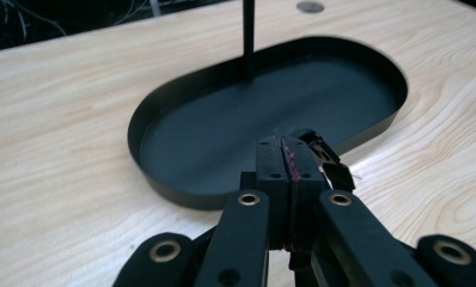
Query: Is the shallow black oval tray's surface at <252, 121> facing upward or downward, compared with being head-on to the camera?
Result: upward
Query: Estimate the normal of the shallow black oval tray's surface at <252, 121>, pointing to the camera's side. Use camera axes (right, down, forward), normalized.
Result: (-0.03, -0.62, -0.79)
